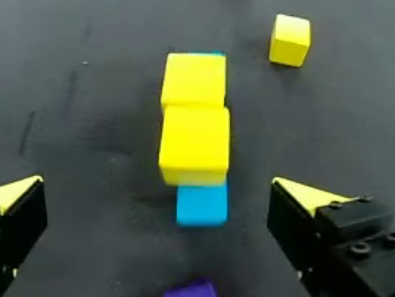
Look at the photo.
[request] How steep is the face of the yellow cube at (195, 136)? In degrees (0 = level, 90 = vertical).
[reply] 2°.
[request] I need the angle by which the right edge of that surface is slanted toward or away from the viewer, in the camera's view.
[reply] Away from the viewer by 3°.
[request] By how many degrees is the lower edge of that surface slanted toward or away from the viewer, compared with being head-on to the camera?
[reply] Toward the viewer by 23°.
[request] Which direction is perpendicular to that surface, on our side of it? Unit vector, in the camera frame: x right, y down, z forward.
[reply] [0.06, -0.36, -0.93]
